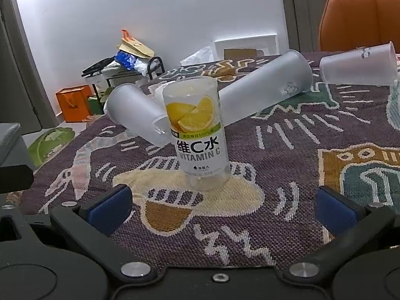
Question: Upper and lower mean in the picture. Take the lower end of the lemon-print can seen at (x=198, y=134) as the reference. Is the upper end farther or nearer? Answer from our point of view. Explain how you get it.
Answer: Ends: upper (x=188, y=79); lower (x=209, y=189)
Axis, lower to upper (right, down, forward): (-0.17, -0.85, -0.50)
Result: Nearer.

